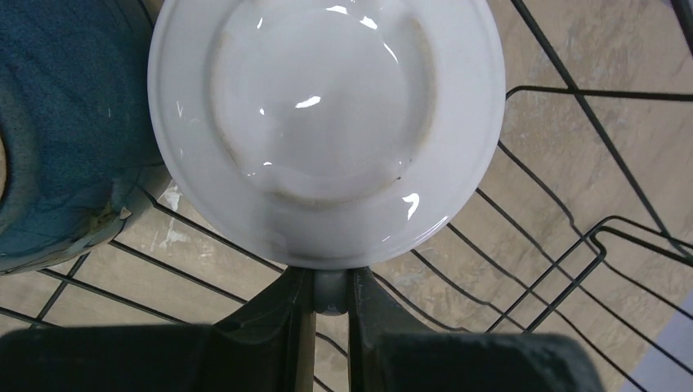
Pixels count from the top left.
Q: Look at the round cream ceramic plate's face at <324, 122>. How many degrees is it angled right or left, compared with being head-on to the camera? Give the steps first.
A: Normal (right, down, forward): x=0.09, y=0.20, z=-0.98
Result: 1° right
